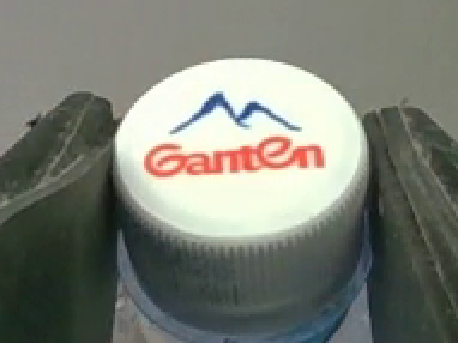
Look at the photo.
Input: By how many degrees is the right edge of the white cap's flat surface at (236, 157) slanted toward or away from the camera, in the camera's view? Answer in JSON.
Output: {"direction": "toward", "degrees": 8}
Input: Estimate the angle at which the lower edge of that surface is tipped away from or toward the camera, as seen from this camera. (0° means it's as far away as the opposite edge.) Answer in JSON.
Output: {"direction": "toward", "degrees": 36}
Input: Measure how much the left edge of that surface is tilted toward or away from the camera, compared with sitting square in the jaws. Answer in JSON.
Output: {"direction": "away", "degrees": 5}
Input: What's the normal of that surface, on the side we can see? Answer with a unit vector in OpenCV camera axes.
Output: x=-0.11, y=-0.57, z=-0.81
